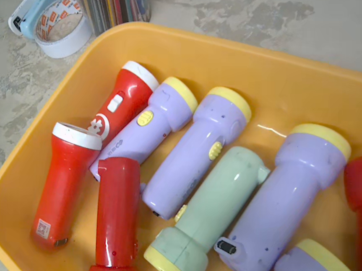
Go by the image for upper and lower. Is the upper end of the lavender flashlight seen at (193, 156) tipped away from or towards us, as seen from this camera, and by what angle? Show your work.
Ends: upper (239, 94); lower (152, 211)
Axis, lower to upper (right, down, forward): [0.60, -0.76, 0.27]
Result: away from us by 15°
